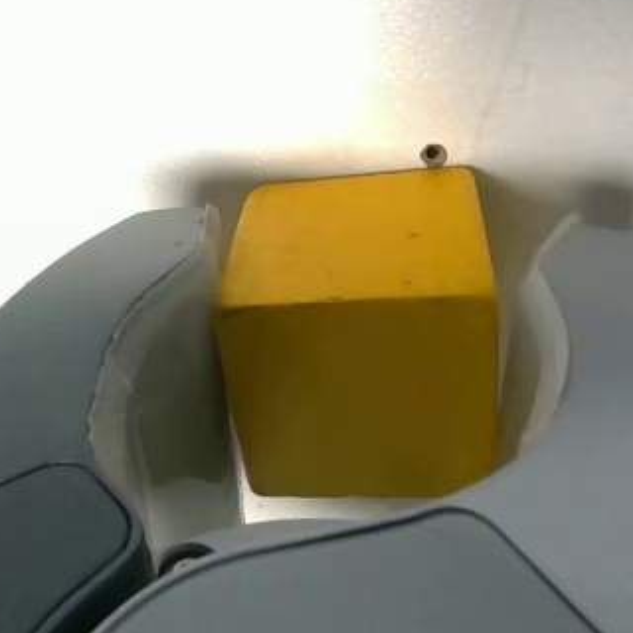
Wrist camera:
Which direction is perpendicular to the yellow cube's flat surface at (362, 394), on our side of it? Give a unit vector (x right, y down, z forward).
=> [-0.06, 0.51, -0.86]
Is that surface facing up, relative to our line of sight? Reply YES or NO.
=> NO
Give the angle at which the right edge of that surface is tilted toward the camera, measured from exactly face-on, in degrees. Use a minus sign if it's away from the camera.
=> 1
